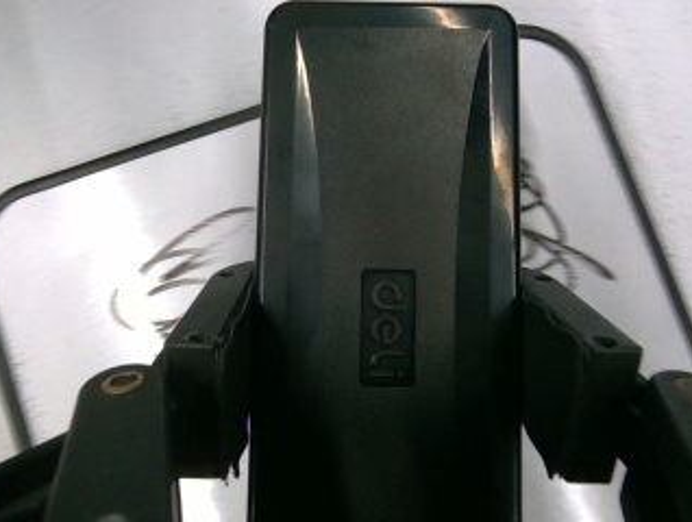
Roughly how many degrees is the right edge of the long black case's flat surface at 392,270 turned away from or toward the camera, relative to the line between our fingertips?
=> 1° toward the camera
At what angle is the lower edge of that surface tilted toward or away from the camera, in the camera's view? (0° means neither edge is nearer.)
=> 2° toward the camera
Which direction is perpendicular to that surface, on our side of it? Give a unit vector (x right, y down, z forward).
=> [0.02, -0.05, -1.00]
